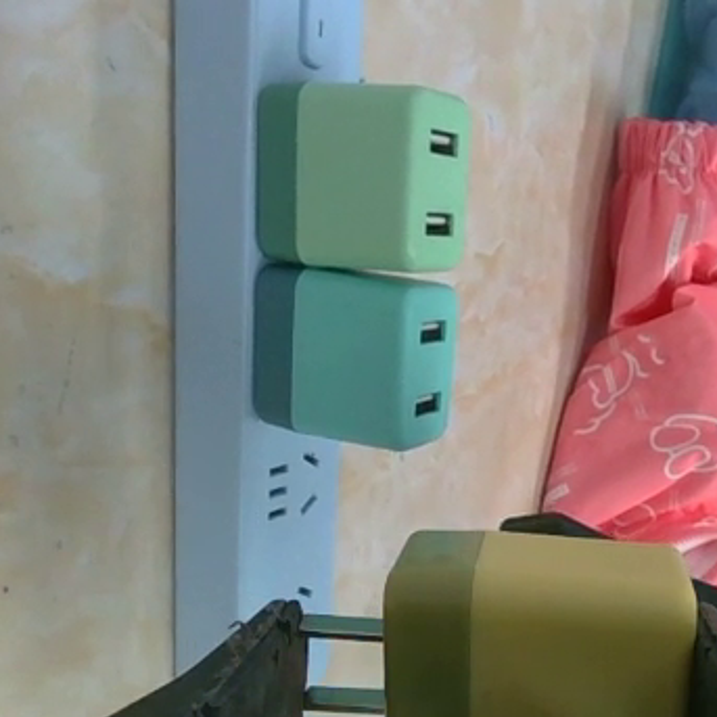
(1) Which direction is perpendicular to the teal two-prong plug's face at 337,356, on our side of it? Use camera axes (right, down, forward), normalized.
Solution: (-0.55, 0.08, -0.83)
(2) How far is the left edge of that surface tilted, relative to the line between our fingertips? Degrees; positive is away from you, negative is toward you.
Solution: 25
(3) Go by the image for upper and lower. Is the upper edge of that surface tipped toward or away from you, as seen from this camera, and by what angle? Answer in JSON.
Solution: {"direction": "toward", "degrees": 6}
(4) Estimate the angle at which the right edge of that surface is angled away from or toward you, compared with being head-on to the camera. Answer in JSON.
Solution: {"direction": "toward", "degrees": 35}
